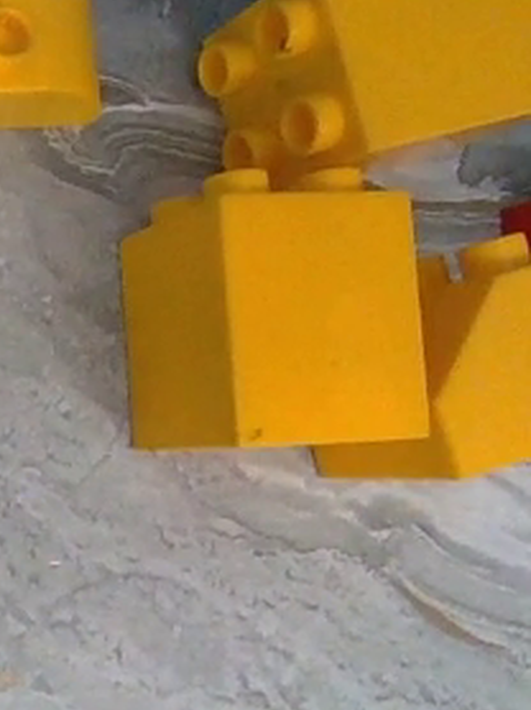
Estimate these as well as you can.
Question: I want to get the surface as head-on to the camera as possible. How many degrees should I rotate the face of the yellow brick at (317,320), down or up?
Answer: Turn it down by 10°

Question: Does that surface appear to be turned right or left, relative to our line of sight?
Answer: Right

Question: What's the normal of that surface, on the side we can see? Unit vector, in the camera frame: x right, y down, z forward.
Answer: (0.53, -0.12, -0.84)

